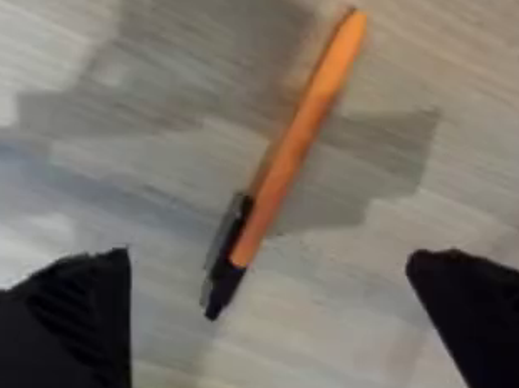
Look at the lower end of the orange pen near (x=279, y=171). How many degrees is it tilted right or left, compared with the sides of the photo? 28° left
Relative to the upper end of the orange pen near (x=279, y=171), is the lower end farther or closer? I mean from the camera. farther
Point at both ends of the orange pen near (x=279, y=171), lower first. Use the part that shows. (x=204, y=315) and (x=363, y=12)
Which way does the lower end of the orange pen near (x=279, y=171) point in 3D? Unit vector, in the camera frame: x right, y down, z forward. x=-0.43, y=0.84, z=0.33
